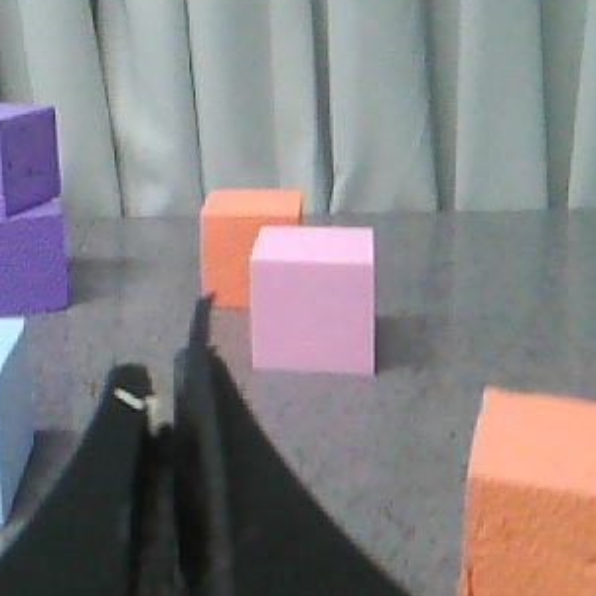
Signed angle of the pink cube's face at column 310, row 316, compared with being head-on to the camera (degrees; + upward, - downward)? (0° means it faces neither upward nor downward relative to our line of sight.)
-22

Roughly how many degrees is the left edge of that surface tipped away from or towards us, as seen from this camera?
away by 5 degrees

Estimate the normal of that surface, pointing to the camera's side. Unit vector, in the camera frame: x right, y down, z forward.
[-0.10, 0.35, -0.93]

